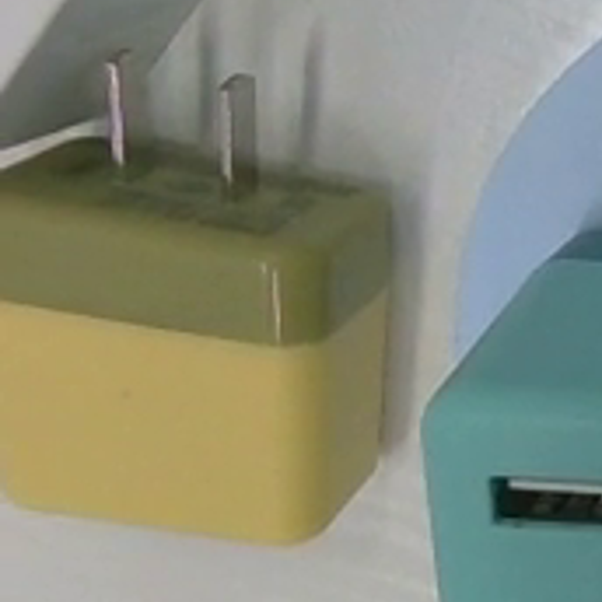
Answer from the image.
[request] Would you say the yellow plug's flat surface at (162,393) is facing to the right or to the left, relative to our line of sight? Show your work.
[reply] Normal (right, down, forward): [-0.42, 0.40, -0.82]
Result: left
